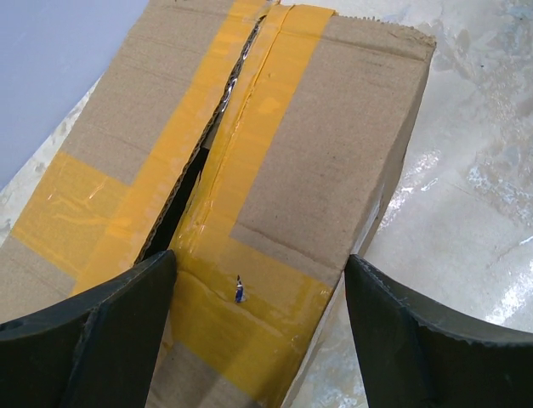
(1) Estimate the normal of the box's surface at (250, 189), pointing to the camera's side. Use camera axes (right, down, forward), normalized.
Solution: (-0.28, -0.21, -0.94)
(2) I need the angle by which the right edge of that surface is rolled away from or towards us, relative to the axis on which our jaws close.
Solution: 16 degrees towards us
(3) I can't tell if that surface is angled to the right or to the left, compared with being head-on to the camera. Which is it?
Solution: To the left
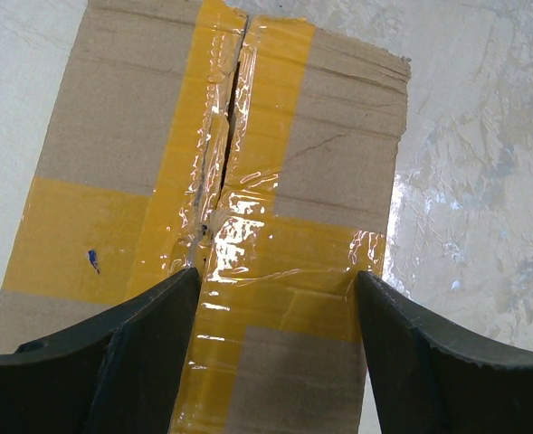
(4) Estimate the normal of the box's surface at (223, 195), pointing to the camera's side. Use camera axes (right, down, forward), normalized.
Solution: (-0.03, -0.13, -0.99)
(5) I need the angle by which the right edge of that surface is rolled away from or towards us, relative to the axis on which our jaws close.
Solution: 2 degrees away from us
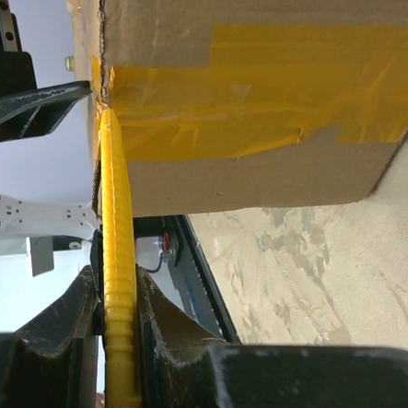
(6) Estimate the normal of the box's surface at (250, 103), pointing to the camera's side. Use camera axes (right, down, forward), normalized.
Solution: (0.32, 0.60, -0.73)
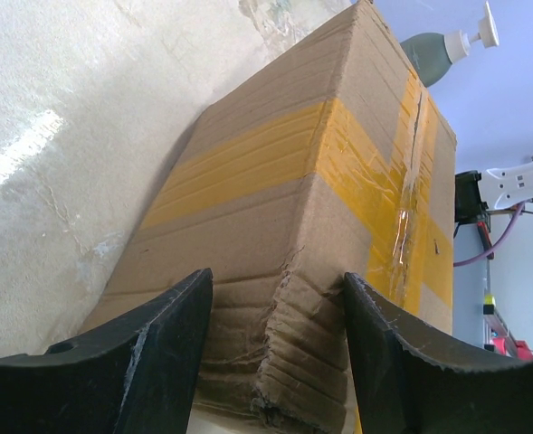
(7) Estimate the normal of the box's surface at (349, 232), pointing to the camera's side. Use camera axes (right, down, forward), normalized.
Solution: (0.66, -0.21, -0.72)
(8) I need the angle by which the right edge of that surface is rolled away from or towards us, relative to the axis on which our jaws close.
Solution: 45 degrees away from us
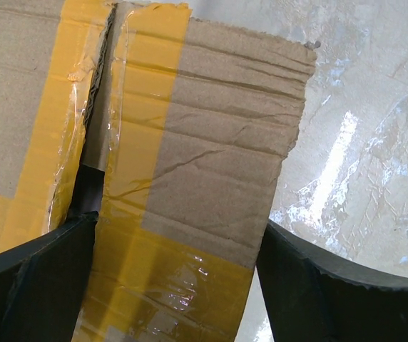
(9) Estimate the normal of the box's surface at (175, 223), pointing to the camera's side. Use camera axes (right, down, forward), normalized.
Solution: (-0.07, -0.05, -1.00)
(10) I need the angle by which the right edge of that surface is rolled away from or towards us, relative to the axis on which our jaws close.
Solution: 8 degrees towards us
